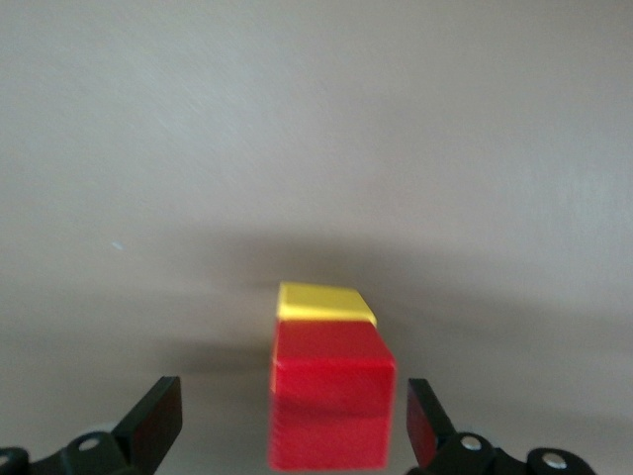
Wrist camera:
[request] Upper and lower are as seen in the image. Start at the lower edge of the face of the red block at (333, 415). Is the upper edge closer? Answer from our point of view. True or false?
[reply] true
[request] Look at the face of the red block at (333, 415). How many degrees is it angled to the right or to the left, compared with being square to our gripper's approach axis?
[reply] 5 degrees right
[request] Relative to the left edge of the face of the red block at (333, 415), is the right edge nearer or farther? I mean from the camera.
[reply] farther
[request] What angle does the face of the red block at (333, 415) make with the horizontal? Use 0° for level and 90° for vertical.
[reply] 2 degrees
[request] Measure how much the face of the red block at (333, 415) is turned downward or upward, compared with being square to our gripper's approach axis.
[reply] 6 degrees down
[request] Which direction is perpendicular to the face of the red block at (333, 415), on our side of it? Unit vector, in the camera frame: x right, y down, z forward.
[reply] (0.09, 0.17, -0.98)
